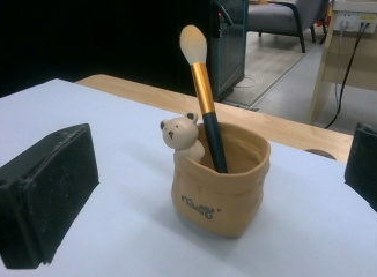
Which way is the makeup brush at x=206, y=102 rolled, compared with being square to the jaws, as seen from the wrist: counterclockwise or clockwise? CCW
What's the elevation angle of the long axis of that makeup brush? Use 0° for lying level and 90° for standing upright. 43 deg
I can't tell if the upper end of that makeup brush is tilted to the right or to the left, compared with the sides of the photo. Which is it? Left
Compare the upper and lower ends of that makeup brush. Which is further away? Upper
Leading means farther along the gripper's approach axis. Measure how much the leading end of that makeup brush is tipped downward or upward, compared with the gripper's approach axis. 60 deg up
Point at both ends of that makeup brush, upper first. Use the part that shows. x=190, y=25 and x=221, y=173
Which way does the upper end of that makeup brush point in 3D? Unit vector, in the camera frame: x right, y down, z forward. x=-0.18, y=-0.96, z=0.21
